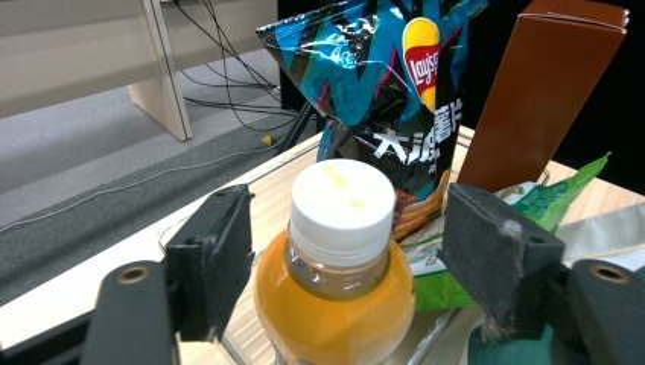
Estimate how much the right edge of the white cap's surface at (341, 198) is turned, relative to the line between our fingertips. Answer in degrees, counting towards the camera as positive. -2
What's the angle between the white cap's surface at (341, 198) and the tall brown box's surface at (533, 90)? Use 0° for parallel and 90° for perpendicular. 90 degrees
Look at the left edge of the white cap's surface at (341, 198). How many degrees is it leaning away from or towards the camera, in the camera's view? towards by 6 degrees
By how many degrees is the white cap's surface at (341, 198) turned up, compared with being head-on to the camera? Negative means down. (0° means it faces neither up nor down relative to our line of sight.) 40
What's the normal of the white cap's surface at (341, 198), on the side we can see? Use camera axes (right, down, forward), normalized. [0.03, -0.68, -0.73]
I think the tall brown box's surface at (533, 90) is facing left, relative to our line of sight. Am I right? yes
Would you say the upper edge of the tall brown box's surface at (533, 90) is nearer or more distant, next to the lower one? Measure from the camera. nearer
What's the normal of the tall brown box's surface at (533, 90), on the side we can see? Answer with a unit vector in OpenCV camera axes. [-0.57, 0.58, -0.58]
